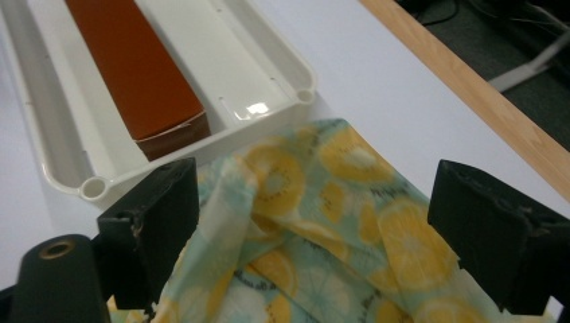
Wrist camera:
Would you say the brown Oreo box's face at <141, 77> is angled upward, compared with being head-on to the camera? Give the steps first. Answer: Normal (right, down, forward): x=0.08, y=-0.47, z=-0.88
Result: Yes
